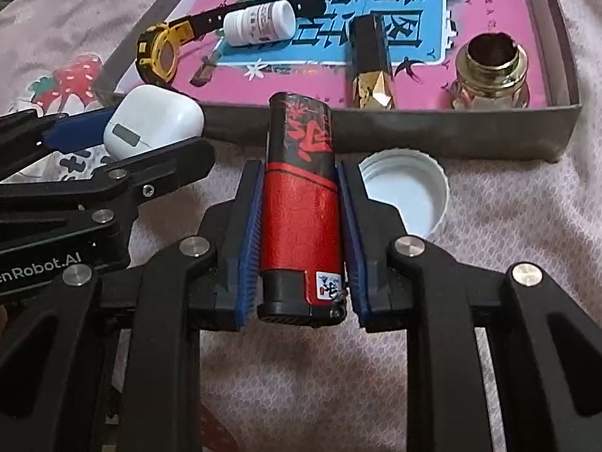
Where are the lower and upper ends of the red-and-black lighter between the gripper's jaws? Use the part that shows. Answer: [305, 326] and [295, 92]
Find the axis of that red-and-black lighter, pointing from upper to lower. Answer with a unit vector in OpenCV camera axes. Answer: x=0.04, y=0.92, z=-0.39
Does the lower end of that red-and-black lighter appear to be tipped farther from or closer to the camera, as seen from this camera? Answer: closer
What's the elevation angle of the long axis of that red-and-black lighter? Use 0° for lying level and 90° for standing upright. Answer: 1°
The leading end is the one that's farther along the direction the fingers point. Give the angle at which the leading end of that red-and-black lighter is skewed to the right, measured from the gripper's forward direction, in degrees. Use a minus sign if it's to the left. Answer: -3
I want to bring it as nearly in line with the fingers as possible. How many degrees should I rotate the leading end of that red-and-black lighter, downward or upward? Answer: turn it down by 29°
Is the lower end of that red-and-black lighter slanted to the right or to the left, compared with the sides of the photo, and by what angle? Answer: right by 2°
